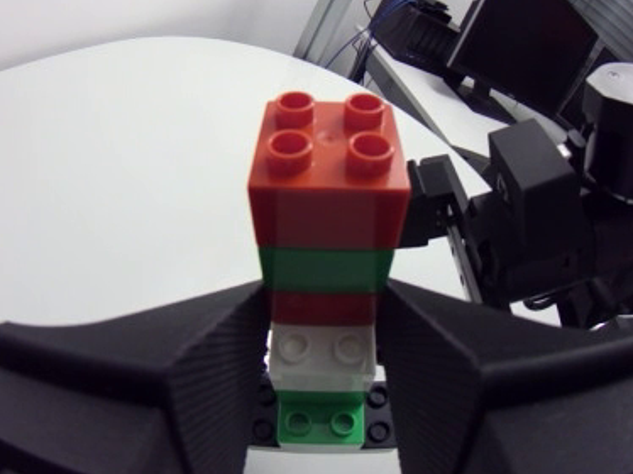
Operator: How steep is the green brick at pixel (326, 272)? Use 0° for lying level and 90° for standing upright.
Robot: 23 deg
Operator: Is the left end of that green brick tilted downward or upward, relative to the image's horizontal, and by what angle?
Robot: upward by 1 deg
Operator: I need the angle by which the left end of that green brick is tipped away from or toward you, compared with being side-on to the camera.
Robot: 0 deg
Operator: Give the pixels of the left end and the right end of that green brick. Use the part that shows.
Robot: (258, 270) and (393, 272)
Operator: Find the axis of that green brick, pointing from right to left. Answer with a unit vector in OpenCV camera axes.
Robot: (-1.00, -0.02, 0.02)
